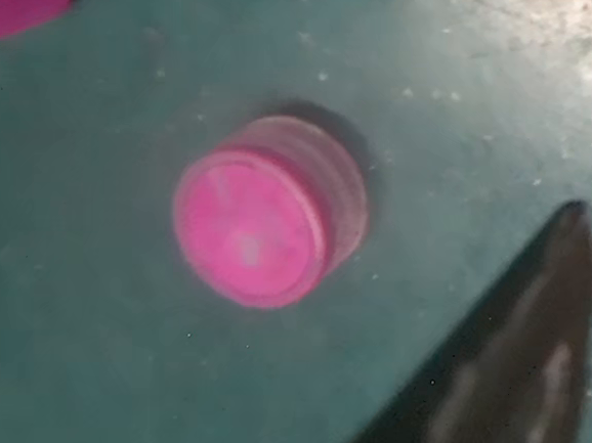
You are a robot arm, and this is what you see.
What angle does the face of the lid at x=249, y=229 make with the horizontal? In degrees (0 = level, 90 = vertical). 4 deg
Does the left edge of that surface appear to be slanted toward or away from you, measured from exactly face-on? away
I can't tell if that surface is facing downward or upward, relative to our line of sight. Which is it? down
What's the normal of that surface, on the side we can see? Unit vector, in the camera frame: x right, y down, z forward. x=-0.58, y=0.47, z=-0.66
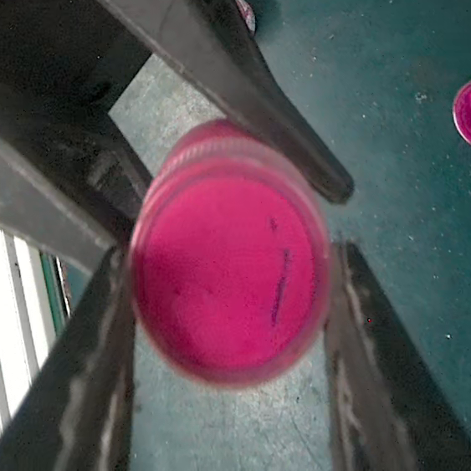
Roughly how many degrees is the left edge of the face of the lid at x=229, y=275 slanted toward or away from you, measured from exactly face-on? 3 deg away
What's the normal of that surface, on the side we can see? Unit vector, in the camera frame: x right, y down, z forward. x=-0.03, y=0.30, z=-0.95
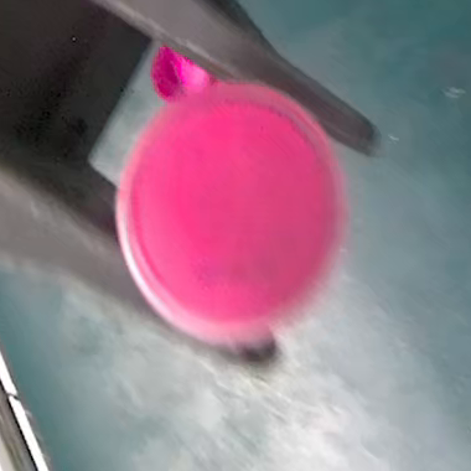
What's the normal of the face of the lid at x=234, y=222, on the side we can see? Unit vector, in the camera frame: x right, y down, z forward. x=0.01, y=0.02, z=-1.00
